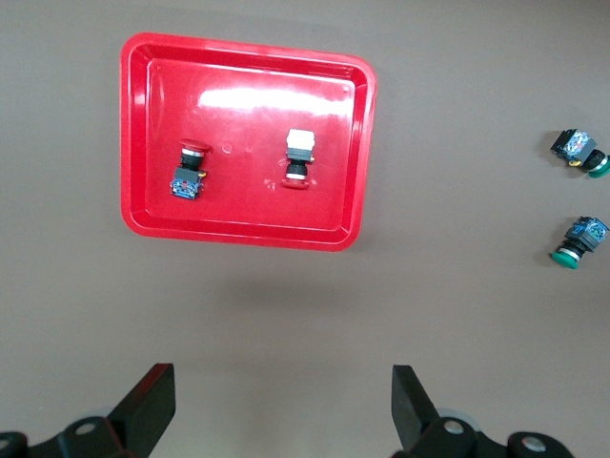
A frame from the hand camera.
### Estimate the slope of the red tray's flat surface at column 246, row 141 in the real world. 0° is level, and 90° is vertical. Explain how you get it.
Normal (right, down, forward): x=0.04, y=0.19, z=-0.98
Up: x=0.04, y=0.19, z=-0.98
Result: 0°

